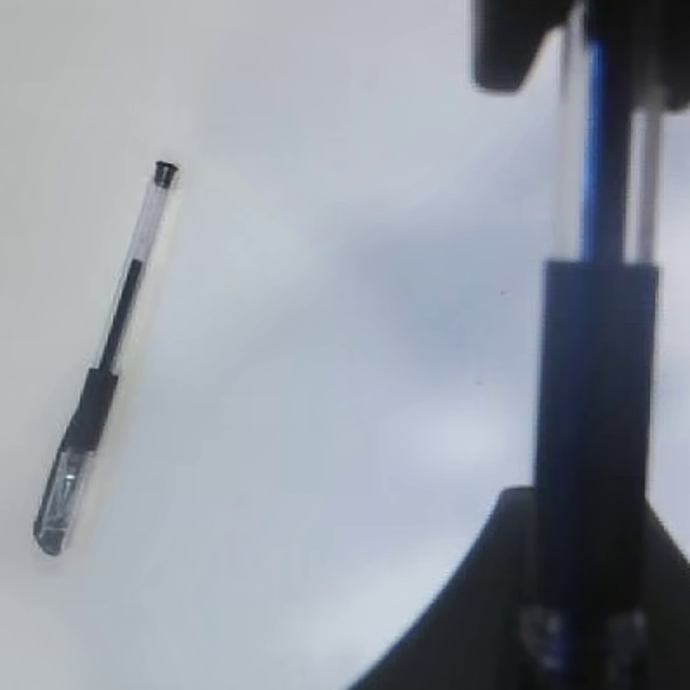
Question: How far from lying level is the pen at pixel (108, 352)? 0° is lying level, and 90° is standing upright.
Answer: 3 degrees

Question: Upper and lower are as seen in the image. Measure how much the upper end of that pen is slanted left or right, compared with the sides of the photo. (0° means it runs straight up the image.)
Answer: 17 degrees right

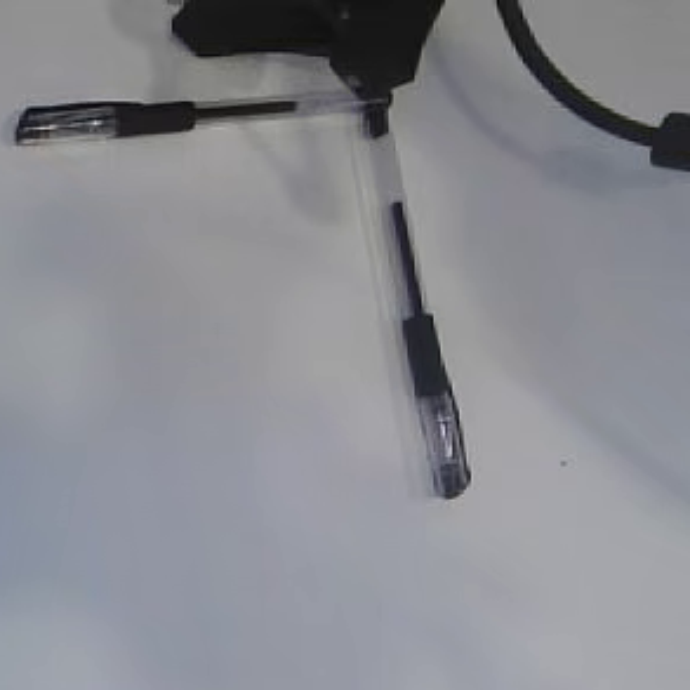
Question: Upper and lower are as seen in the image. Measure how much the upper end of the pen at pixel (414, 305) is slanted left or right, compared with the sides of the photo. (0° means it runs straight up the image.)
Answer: 12 degrees left

